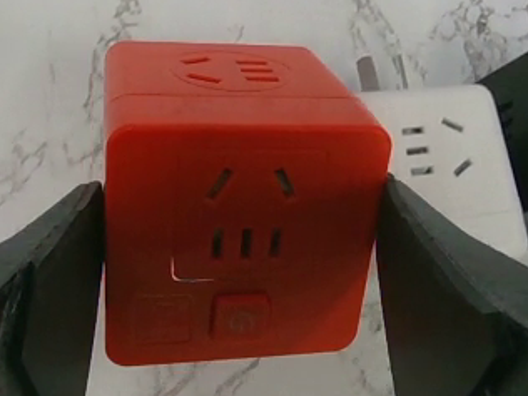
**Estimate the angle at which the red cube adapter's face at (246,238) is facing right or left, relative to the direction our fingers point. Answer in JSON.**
{"direction": "right", "degrees": 13}

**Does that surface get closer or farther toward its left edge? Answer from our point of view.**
closer

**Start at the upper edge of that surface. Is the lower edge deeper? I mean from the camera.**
yes

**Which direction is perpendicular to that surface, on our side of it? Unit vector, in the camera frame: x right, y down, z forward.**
(0.21, 0.47, -0.86)

